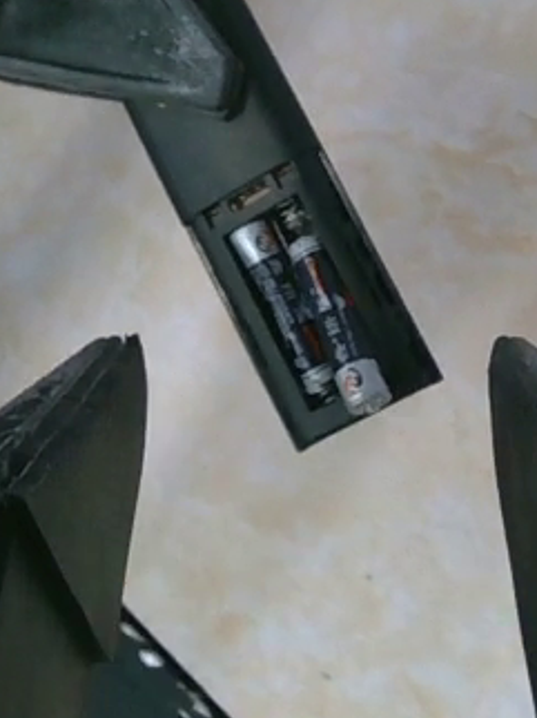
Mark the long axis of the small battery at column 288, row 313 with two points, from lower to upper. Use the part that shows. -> column 329, row 403 and column 248, row 223
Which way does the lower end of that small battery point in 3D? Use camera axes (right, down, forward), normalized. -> [0.41, 0.91, -0.09]
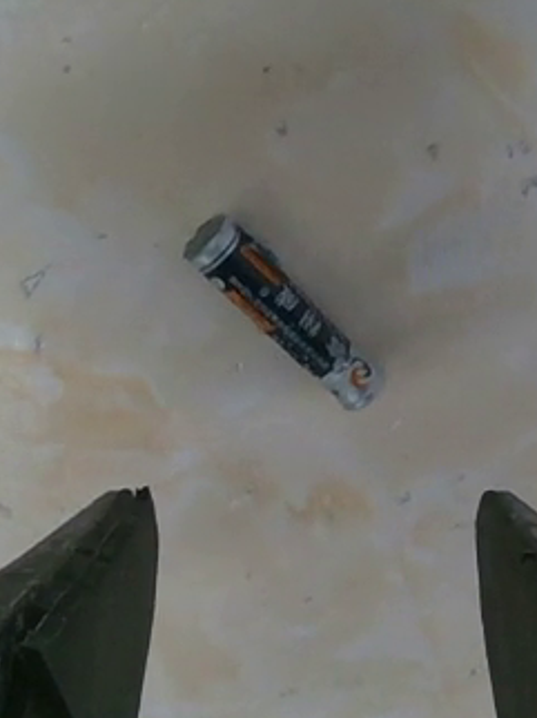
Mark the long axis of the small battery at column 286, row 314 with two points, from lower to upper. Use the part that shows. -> column 370, row 400 and column 200, row 226
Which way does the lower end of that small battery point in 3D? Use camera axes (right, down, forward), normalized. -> [0.63, 0.61, 0.48]
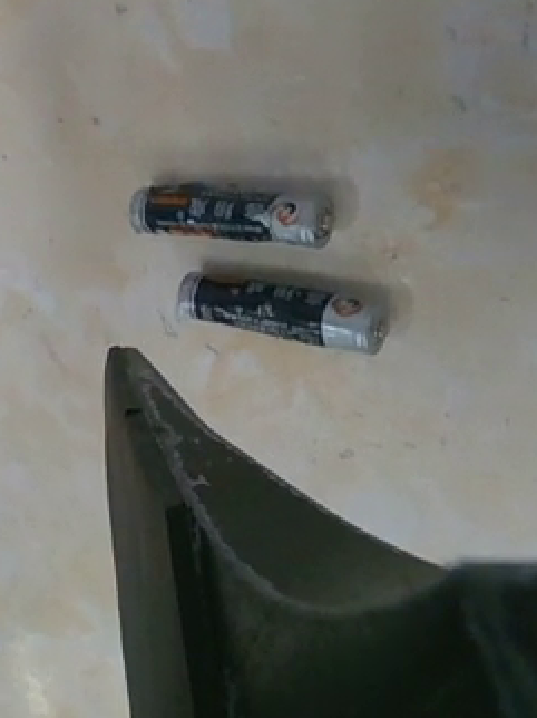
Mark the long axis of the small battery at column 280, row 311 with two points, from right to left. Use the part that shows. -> column 387, row 330 and column 178, row 294
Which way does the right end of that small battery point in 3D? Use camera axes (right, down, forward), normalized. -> [0.89, 0.17, -0.42]
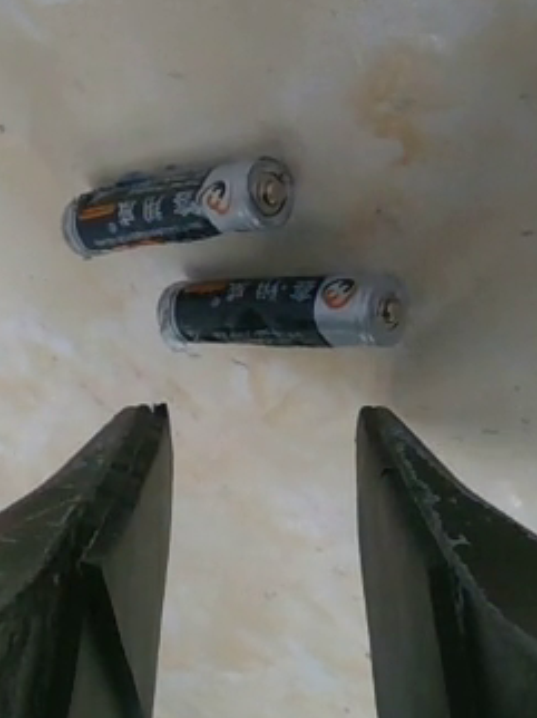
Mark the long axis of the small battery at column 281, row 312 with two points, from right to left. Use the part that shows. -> column 404, row 312 and column 159, row 312
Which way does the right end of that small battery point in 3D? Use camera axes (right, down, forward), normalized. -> [0.76, 0.03, -0.65]
